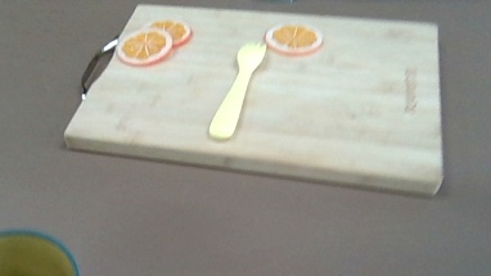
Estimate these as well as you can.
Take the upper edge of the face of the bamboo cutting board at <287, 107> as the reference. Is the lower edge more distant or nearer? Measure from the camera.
nearer
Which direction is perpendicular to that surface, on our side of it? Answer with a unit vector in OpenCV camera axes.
(0.04, -0.78, -0.63)
